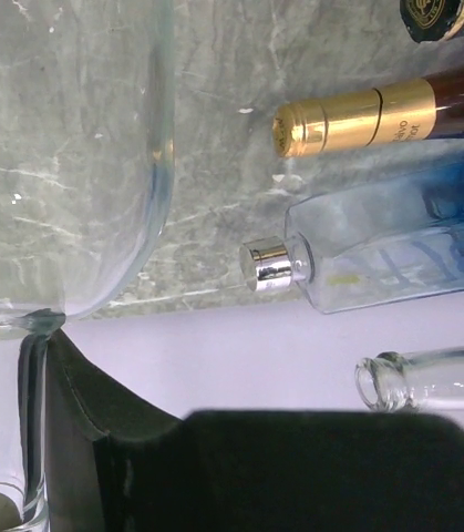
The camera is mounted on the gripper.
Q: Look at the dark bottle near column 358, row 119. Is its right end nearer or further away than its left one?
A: Further away.
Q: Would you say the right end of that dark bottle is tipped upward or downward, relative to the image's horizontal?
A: Up.
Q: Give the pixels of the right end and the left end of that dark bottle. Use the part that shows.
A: column 463, row 101 and column 273, row 134
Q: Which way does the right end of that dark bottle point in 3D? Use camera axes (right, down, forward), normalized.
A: (0.97, -0.13, 0.21)
